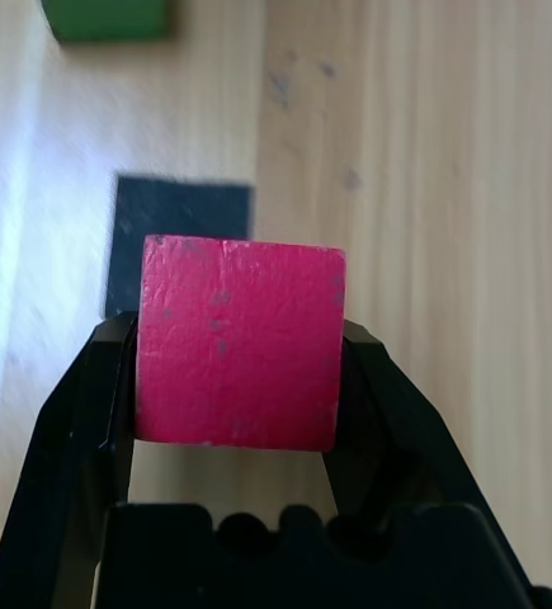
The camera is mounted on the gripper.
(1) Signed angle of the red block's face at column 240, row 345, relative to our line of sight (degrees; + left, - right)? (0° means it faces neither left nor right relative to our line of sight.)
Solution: -7
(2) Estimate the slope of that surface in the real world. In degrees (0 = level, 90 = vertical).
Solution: 7°
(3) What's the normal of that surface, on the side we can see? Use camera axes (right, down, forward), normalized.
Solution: [0.20, 0.00, -0.98]
